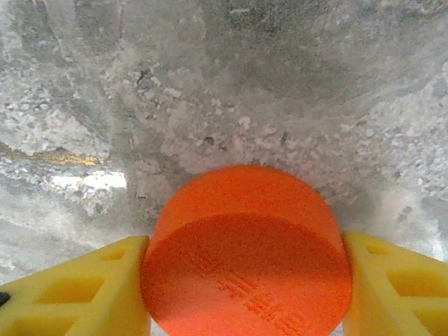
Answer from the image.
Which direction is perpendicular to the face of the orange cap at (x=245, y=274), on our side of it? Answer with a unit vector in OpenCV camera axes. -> x=-0.08, y=0.47, z=-0.88
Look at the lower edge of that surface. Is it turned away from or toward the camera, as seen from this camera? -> Away from the camera.
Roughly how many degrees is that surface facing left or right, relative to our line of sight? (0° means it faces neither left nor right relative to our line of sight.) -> 2 deg left.
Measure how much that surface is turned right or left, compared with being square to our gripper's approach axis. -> 2 deg left.
